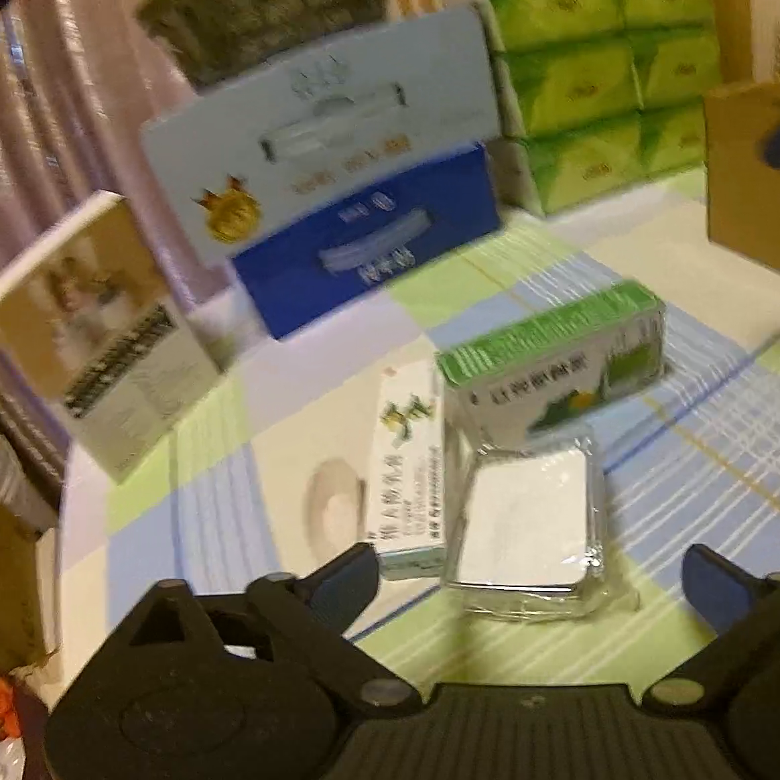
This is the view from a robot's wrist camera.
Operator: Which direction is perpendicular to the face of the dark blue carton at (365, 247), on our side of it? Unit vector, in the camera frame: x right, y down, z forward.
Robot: [0.33, 0.49, -0.81]
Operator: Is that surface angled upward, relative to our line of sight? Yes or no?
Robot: no
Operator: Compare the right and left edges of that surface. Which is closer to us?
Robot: left
